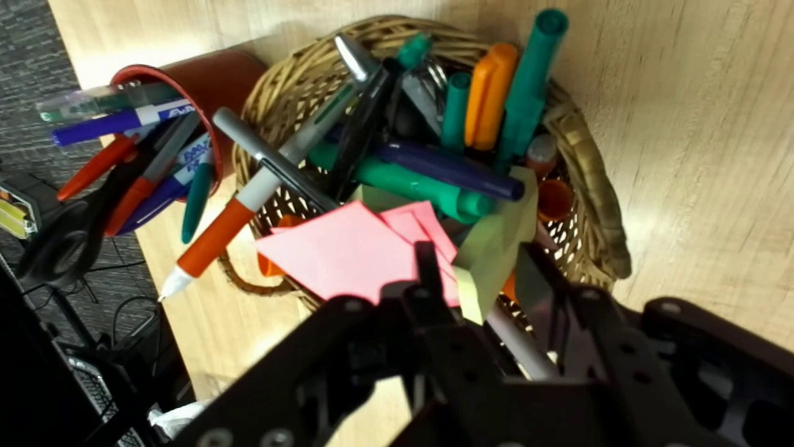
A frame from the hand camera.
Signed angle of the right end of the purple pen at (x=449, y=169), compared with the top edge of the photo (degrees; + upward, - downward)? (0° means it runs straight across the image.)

-20

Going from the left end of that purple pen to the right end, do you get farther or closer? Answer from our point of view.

Closer.

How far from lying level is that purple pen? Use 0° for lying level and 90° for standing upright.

33°.

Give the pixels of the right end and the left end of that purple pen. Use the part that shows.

(x=523, y=195) and (x=377, y=143)

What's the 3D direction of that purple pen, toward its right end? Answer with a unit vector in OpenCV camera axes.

x=0.58, y=0.33, z=-0.75

